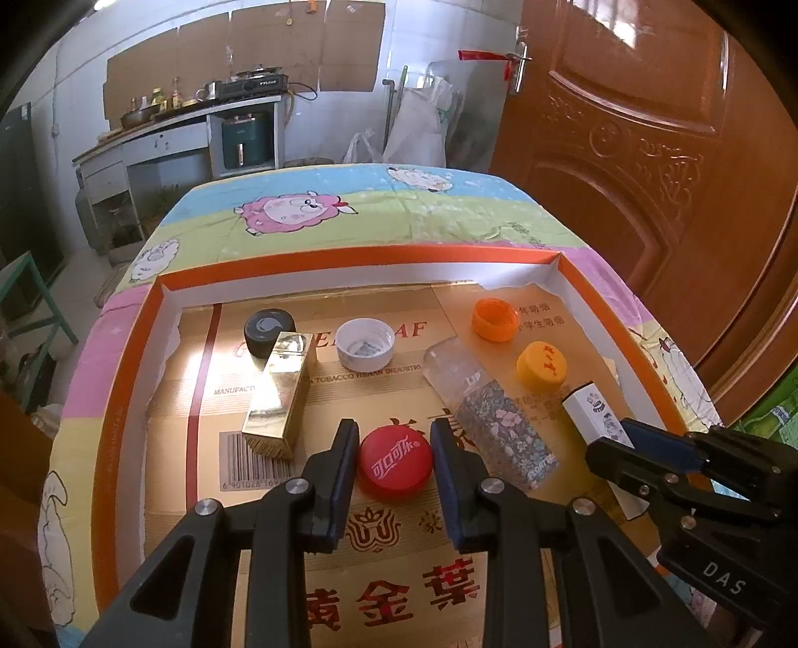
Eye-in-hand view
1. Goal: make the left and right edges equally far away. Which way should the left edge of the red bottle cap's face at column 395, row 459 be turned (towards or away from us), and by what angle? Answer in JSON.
{"turn": "away", "degrees": 5}
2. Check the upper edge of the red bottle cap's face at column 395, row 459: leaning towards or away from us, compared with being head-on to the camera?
Away.
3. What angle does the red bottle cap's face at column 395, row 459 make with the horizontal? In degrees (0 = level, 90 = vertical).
9°.
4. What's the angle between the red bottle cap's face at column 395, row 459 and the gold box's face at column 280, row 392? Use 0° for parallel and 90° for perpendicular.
13°.
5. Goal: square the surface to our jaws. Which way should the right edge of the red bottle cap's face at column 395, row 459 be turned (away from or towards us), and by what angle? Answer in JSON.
{"turn": "towards", "degrees": 4}
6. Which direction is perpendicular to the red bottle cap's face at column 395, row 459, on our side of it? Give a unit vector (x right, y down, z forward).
(0.10, -0.61, -0.79)
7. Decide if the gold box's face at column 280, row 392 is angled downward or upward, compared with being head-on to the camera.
Up.
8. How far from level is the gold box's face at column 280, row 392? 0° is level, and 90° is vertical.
5°.
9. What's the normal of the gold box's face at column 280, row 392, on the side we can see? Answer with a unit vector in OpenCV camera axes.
(0.16, -0.76, -0.63)
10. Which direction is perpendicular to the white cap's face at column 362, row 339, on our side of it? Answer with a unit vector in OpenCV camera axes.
(0.11, -0.64, -0.76)
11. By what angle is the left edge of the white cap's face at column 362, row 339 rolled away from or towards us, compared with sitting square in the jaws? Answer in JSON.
{"direction": "towards", "degrees": 5}
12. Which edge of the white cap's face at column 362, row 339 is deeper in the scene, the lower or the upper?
Upper.
